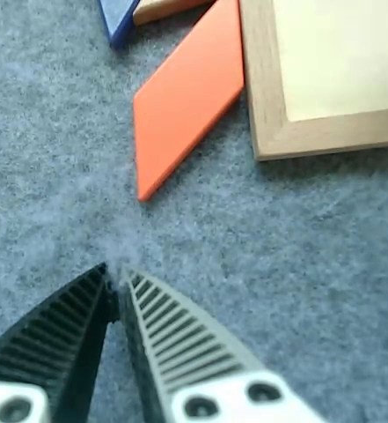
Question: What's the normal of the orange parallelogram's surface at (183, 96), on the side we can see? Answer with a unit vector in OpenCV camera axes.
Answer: x=0.01, y=-0.07, z=-1.00

